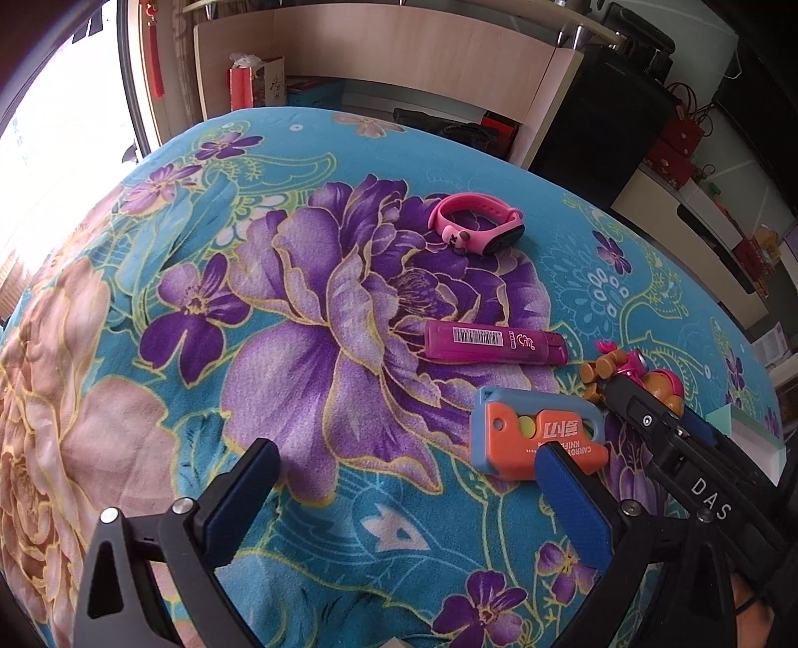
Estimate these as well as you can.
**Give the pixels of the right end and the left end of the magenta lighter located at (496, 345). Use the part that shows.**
(568, 351) and (424, 339)

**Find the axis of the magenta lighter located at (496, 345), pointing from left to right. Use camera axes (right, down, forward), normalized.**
(0.99, 0.08, 0.10)

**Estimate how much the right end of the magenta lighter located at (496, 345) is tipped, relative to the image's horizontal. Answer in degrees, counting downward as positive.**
5

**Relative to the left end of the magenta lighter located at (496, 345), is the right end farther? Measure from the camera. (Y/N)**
Y

